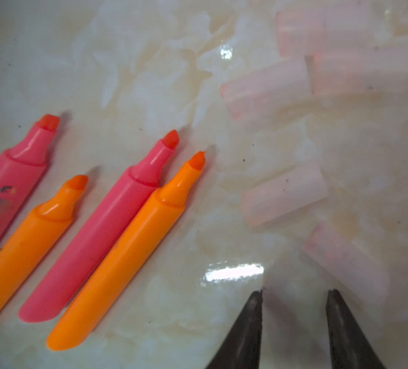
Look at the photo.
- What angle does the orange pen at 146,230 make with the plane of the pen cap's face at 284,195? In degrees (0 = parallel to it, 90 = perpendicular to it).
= 2 degrees
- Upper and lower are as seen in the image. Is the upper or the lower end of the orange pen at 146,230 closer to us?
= Upper
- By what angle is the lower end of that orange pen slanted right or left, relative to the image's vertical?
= Left by 36 degrees
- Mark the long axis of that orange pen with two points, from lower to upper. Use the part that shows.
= 58,351 and 204,152
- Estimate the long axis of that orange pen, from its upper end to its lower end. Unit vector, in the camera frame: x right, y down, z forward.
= [-0.56, 0.76, 0.35]
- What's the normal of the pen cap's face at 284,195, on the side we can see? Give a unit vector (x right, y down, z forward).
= [-0.51, 0.06, -0.86]
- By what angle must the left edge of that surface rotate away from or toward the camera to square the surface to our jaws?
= Turn it toward the camera by 8 degrees
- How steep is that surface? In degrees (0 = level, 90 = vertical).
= 0 degrees
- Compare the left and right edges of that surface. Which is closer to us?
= Right
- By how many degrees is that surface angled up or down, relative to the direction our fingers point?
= Up by 23 degrees
